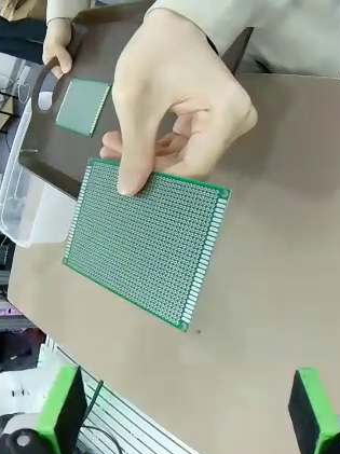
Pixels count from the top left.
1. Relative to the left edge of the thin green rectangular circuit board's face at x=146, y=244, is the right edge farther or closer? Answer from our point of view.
closer
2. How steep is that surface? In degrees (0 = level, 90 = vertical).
5 degrees
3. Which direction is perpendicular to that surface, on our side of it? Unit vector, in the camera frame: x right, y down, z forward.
[-0.57, -0.14, -0.81]
